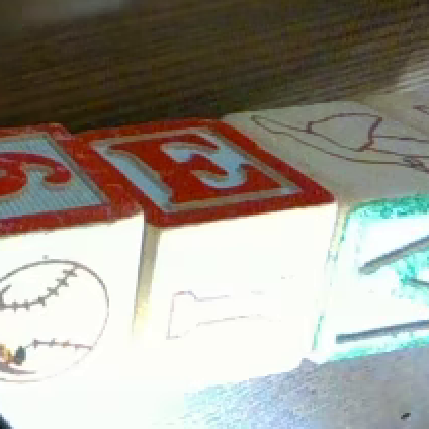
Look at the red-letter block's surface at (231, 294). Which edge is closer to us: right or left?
Left
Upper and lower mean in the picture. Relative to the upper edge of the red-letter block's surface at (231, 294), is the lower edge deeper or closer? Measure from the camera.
Deeper
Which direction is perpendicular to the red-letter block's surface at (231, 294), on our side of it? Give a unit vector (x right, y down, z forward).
[0.55, 0.51, -0.66]
